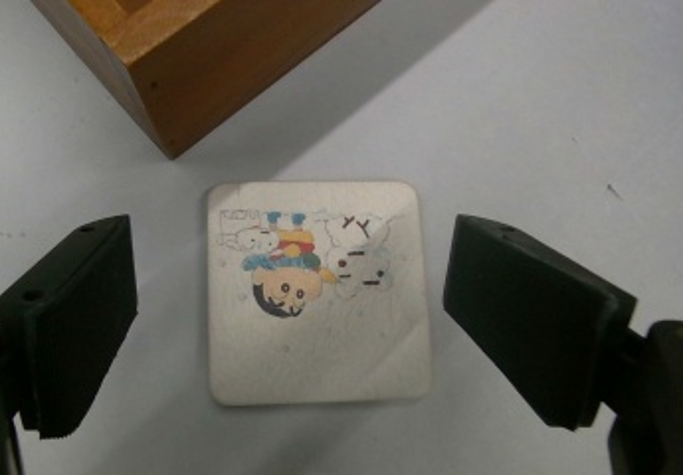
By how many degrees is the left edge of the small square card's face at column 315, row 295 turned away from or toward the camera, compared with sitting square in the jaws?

2 degrees toward the camera

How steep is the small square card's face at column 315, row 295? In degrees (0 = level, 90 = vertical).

2 degrees

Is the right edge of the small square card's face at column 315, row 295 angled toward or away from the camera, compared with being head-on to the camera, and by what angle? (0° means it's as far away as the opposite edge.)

9 degrees away from the camera

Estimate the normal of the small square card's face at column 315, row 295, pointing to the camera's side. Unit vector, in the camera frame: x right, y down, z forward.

[0.22, -0.13, -0.97]

